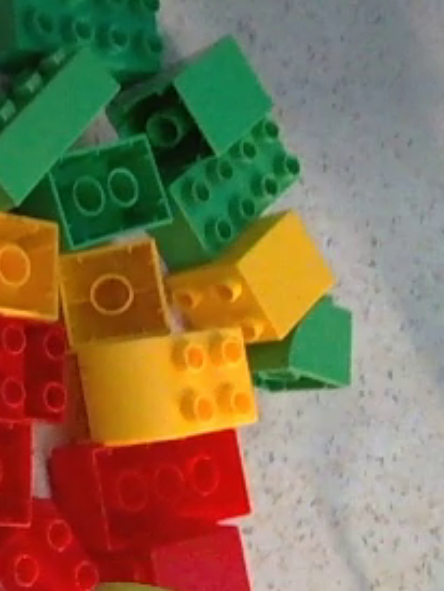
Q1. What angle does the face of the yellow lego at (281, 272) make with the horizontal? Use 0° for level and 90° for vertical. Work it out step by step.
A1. Normal (right, down, forward): [0.75, -0.18, -0.64]
Up: [0.76, -0.16, -0.62]
Result: 2°

